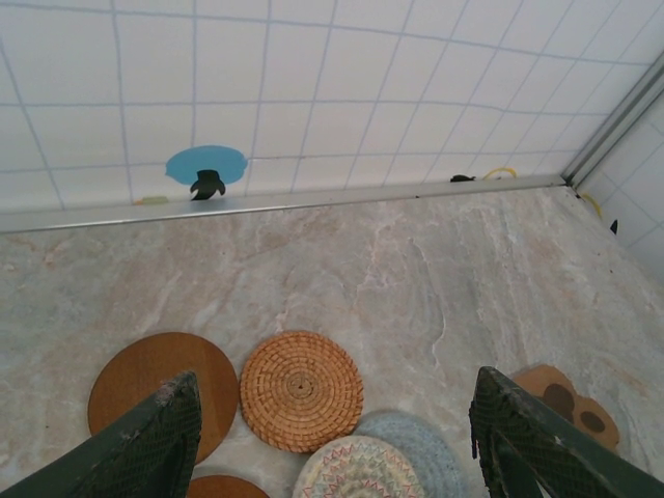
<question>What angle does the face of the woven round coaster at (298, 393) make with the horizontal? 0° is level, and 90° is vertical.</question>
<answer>1 deg.</answer>
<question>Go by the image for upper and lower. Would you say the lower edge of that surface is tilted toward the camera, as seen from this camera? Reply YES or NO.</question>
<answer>YES</answer>
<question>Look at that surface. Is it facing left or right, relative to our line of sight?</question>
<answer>Right.</answer>
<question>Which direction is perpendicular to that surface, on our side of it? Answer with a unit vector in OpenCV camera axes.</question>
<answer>(0.21, -0.65, -0.73)</answer>
